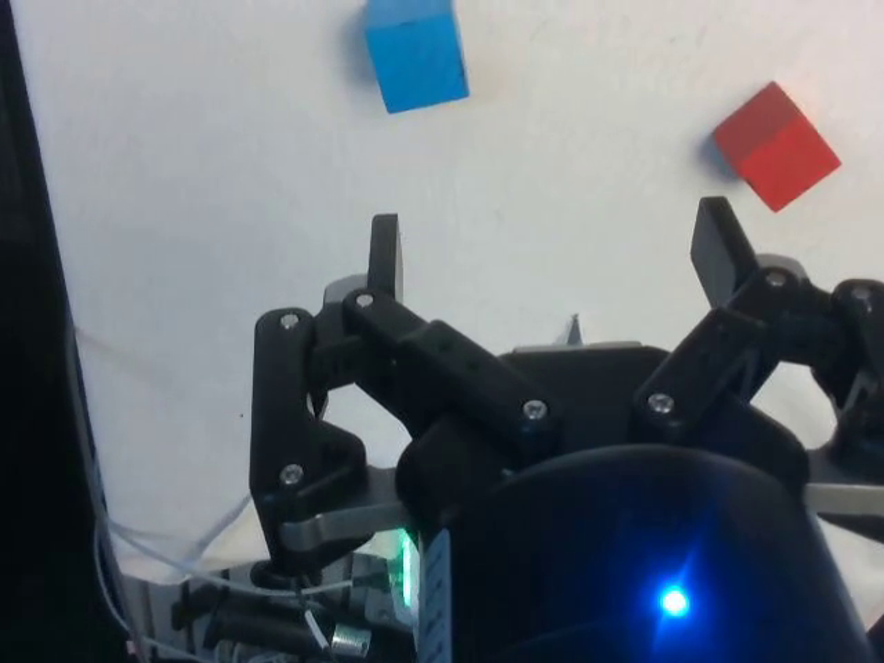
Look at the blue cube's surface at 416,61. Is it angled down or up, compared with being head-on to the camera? Down.
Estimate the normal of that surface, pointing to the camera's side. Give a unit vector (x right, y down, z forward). (0.00, 0.63, -0.78)
